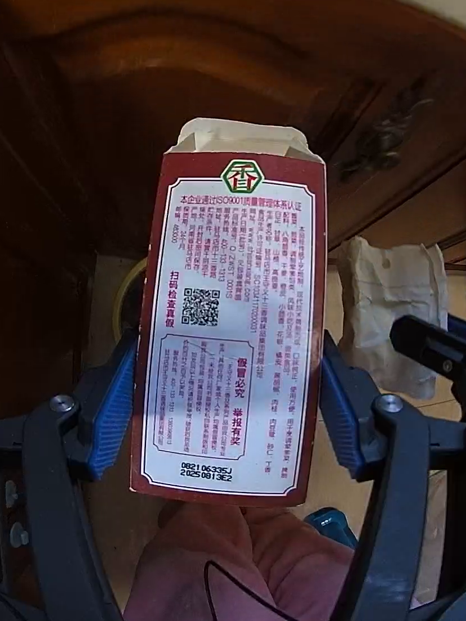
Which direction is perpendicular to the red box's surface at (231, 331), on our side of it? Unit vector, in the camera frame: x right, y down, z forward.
(-0.03, -0.03, -1.00)
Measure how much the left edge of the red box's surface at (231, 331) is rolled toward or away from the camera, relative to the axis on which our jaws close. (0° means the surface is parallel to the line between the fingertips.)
3° away
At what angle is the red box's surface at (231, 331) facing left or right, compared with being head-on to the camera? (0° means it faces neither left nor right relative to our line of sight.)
2° left
